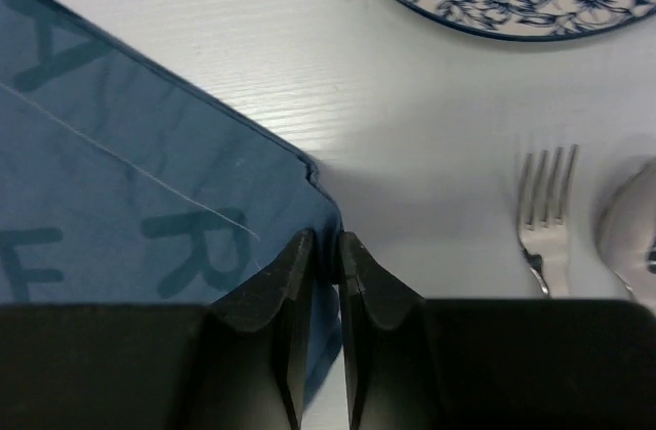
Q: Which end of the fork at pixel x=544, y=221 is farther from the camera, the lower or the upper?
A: The lower end.
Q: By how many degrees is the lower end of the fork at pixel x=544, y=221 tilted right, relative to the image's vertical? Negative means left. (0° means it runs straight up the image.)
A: 3
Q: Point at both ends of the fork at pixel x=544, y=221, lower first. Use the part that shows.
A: x=548, y=297 and x=540, y=148
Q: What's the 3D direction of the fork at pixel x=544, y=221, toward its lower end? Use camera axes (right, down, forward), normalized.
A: (0.12, 0.97, 0.19)
